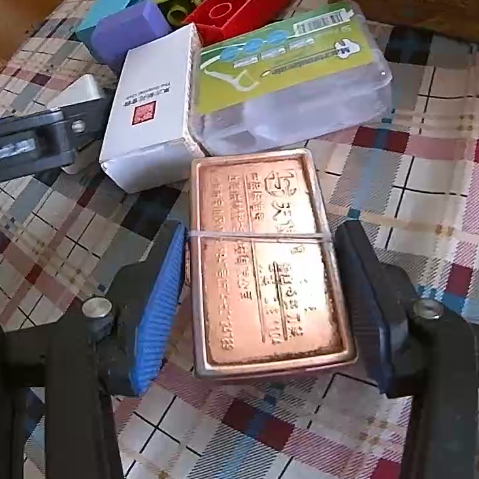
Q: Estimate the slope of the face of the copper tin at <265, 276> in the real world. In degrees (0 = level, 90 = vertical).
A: 14°
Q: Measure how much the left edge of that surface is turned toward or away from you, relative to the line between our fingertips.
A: away by 6°
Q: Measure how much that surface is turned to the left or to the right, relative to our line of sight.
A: left by 5°
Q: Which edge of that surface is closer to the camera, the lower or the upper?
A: lower
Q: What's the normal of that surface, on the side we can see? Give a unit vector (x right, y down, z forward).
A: x=-0.14, y=-0.45, z=-0.88
